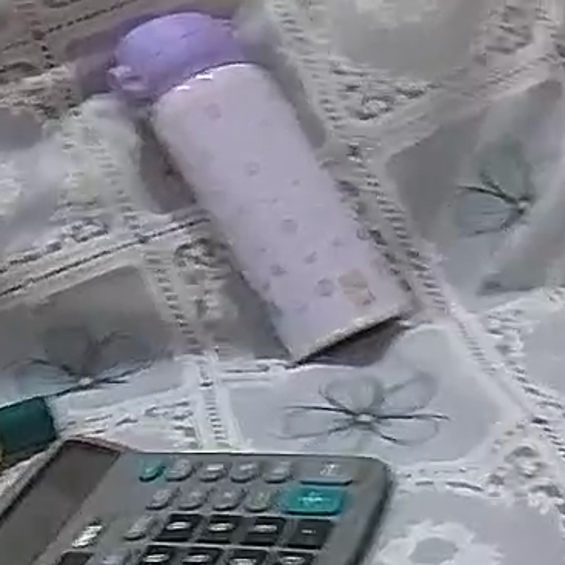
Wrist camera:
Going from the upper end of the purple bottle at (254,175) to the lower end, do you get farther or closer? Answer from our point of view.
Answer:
Closer
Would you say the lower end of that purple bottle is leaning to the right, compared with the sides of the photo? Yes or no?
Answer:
Yes
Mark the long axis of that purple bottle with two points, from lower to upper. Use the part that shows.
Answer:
(351,338) and (148,19)
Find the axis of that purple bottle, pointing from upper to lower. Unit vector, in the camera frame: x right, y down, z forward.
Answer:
x=0.46, y=0.87, z=-0.18
